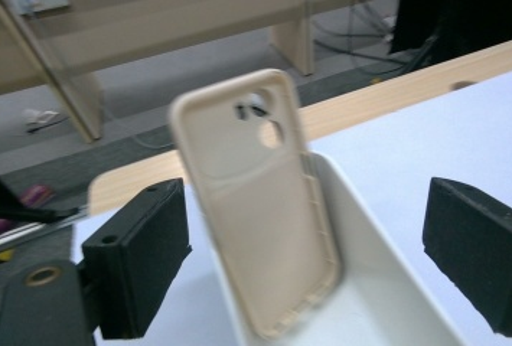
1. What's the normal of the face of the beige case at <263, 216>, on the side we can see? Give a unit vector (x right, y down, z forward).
x=0.53, y=0.13, z=-0.84
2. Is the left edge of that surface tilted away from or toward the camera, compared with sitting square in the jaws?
Toward
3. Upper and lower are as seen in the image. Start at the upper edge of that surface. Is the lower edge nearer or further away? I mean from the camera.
Further away
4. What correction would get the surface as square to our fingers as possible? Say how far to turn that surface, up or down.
Turn it down by 8°
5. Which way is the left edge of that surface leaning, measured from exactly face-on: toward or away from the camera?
Toward
